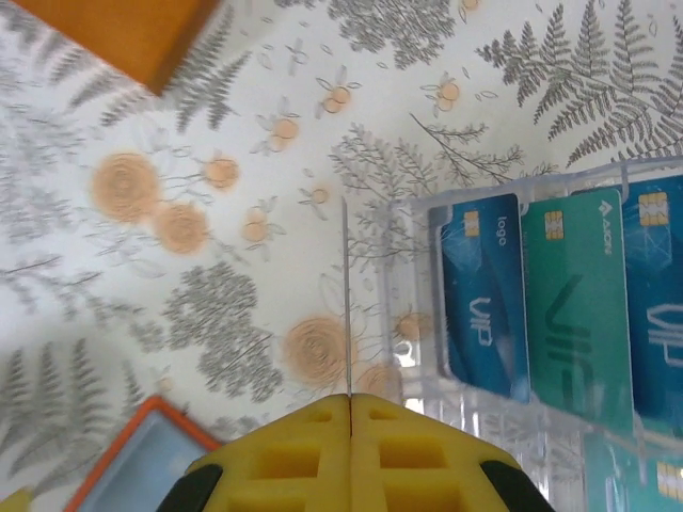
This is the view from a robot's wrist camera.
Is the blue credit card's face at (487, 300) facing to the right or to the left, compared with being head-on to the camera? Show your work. Normal (right, down, forward): (-0.83, 0.07, -0.55)
Result: to the left
